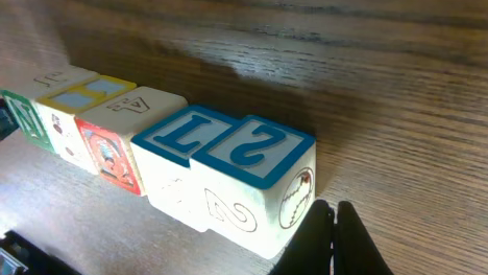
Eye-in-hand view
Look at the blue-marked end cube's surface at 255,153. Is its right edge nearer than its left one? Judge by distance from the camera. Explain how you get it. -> Normal (right, down, forward): [-0.10, -0.81, -0.58]
Result: Yes
